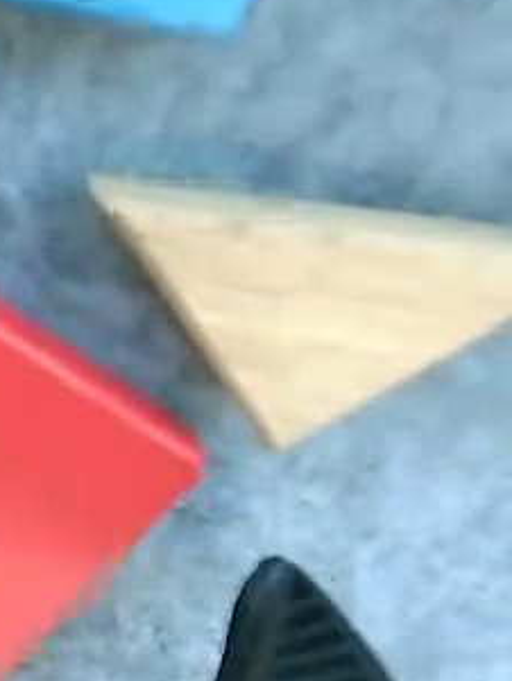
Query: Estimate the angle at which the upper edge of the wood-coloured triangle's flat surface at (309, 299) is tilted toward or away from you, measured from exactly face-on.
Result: 28° toward me
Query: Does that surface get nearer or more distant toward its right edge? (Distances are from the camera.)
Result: More distant
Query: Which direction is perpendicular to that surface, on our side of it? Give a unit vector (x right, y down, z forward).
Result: (0.30, 0.47, -0.83)
